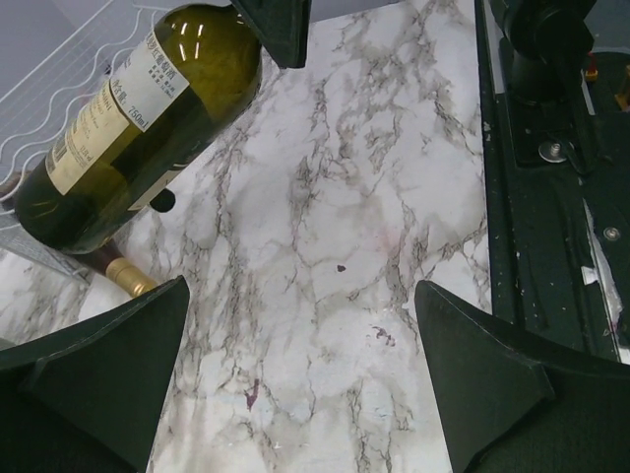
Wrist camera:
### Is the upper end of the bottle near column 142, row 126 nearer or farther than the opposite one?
nearer

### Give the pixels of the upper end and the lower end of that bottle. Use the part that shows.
column 240, row 15 and column 41, row 242

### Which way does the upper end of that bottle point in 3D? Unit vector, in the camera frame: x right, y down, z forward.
[0.74, -0.59, -0.31]

